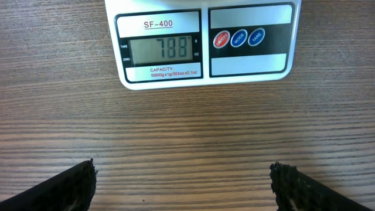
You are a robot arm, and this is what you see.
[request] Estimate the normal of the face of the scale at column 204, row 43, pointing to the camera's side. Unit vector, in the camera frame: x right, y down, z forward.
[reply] x=0.02, y=0.37, z=-0.93
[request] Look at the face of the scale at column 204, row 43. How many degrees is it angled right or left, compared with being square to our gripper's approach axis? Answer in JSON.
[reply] {"direction": "right", "degrees": 1}
